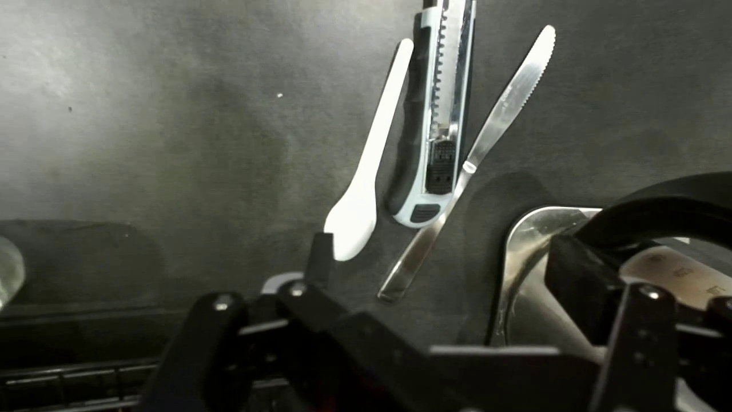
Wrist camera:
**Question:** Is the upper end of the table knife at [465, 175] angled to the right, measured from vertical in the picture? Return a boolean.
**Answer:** true

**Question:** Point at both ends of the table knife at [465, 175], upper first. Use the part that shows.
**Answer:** [557, 29] and [386, 302]

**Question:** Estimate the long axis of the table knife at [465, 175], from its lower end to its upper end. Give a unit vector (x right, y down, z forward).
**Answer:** x=0.50, y=-0.85, z=-0.16

